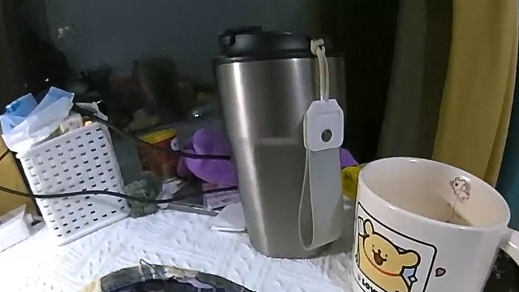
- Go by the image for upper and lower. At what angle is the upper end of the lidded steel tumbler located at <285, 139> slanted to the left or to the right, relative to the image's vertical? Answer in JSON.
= {"direction": "left", "degrees": 9}
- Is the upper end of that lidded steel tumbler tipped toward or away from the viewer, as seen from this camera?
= Toward.
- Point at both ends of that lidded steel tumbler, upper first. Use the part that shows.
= <264, 22> and <300, 259>
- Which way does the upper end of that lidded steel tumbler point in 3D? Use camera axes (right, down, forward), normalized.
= x=-0.16, y=-0.95, z=-0.25
